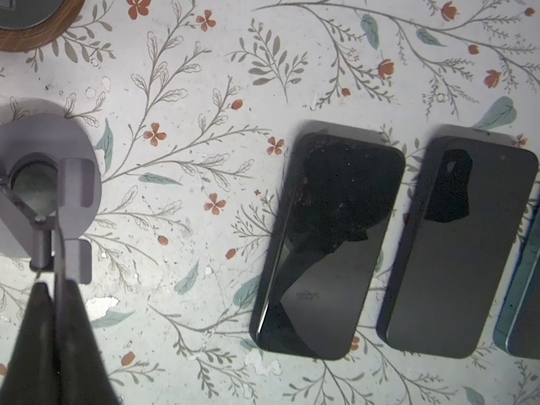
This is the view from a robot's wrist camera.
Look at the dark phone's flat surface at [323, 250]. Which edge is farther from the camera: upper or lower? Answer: Lower
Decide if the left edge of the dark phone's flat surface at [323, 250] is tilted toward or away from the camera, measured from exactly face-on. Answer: Toward
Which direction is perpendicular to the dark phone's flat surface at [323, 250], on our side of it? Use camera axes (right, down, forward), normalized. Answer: [0.56, 0.34, -0.75]
